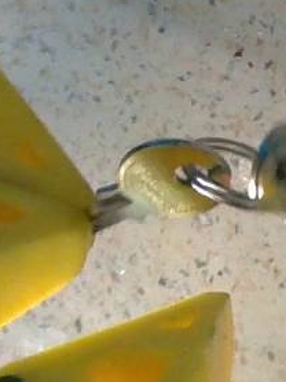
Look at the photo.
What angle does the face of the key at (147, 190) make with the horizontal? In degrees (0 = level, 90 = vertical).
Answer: 41°
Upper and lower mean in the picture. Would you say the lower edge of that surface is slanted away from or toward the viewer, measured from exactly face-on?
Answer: Away from the viewer
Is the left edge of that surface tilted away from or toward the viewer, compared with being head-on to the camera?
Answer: Away from the viewer
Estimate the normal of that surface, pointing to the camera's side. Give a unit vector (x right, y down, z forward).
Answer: x=-0.16, y=0.66, z=-0.73
